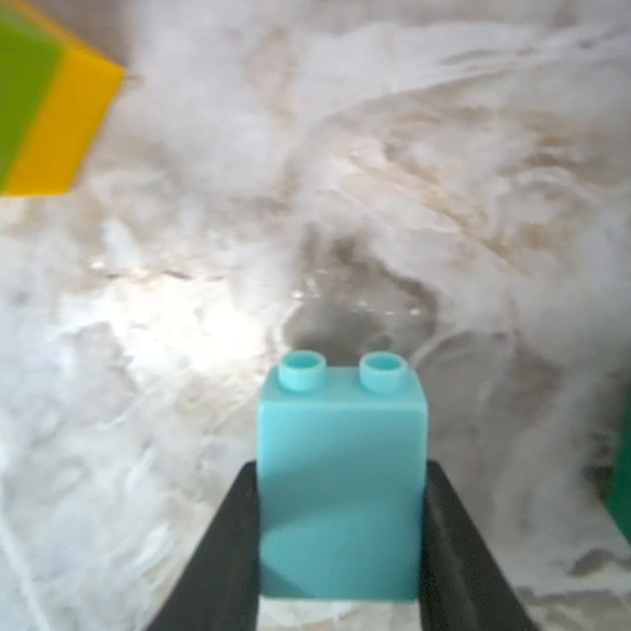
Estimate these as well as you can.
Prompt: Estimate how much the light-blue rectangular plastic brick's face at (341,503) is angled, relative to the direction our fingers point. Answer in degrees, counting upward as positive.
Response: 21

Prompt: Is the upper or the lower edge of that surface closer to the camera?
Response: upper

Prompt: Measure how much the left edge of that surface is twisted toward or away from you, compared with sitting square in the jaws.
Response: 1° away

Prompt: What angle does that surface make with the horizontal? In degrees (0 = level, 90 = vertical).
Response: 5°

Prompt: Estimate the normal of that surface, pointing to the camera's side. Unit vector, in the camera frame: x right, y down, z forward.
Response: [-0.08, 0.26, -0.96]

